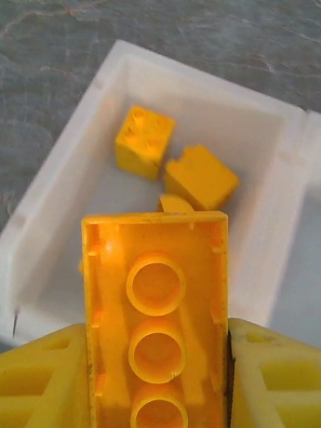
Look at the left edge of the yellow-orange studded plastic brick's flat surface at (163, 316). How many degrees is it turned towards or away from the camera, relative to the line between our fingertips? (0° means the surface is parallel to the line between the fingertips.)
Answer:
1 degree towards.
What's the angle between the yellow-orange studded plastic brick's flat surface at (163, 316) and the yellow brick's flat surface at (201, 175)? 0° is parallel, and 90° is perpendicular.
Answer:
24 degrees.
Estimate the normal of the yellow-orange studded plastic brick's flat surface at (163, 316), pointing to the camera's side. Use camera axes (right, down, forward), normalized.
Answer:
x=0.00, y=0.01, z=-1.00
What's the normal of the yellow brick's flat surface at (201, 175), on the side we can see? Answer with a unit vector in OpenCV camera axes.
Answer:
x=0.03, y=-0.40, z=-0.92
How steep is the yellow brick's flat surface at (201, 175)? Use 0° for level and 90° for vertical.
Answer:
5 degrees.
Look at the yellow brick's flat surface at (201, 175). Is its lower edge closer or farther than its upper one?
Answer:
Closer.
